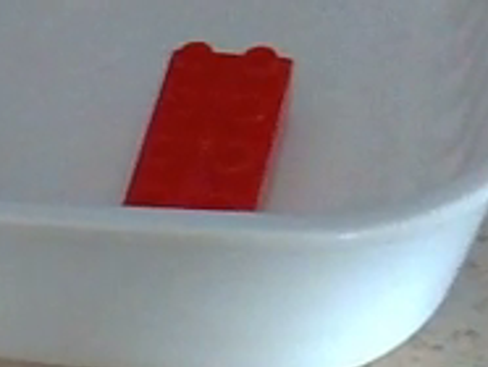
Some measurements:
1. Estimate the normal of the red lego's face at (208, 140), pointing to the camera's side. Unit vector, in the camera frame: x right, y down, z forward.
[-0.01, -0.69, -0.73]
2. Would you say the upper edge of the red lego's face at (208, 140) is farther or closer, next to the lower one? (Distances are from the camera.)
Farther
